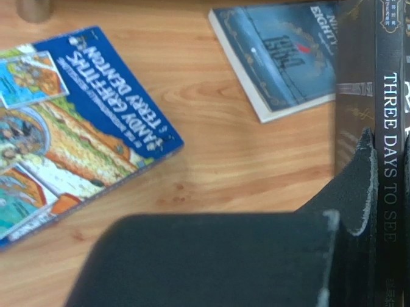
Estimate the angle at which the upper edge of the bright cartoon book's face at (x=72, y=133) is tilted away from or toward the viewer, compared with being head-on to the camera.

19° away from the viewer.

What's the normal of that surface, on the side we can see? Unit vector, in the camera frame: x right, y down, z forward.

(0.25, -0.29, -0.92)

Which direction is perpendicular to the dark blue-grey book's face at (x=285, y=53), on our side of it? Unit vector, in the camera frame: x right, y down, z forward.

(0.19, -0.43, -0.88)

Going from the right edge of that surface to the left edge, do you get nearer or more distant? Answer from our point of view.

Nearer.

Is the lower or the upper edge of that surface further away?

The upper edge.

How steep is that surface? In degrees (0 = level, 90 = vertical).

6°.

